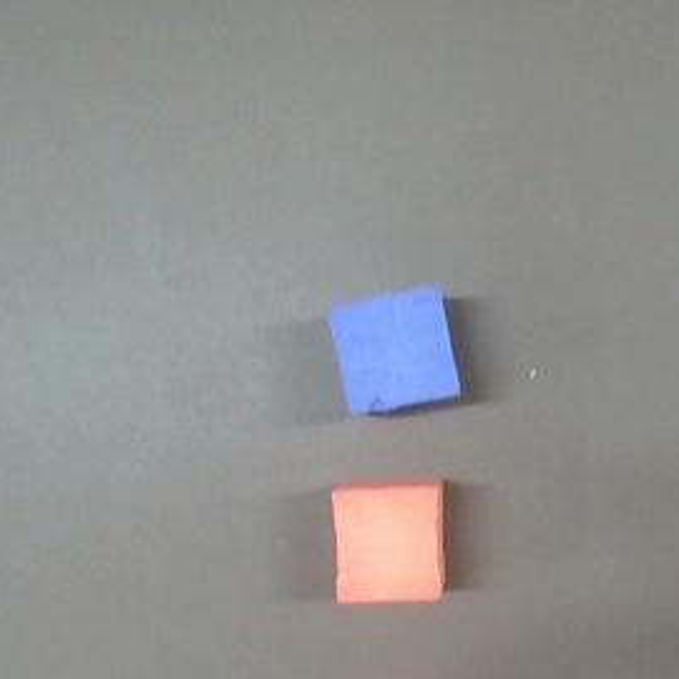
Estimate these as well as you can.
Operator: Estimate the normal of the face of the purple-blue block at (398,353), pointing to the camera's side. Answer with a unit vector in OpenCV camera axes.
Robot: x=-0.13, y=-0.05, z=-0.99
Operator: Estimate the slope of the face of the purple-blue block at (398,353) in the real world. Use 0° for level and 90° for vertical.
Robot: 1°.
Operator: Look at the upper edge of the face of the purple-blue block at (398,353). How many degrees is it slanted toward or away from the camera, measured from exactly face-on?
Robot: 2° away.
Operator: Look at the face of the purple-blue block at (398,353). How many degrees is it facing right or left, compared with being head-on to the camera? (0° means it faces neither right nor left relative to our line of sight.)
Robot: 4° left.
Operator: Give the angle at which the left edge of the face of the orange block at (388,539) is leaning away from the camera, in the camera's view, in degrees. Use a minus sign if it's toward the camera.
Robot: 4
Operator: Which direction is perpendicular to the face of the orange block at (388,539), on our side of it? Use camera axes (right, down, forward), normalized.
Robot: x=-0.11, y=-0.08, z=-0.99
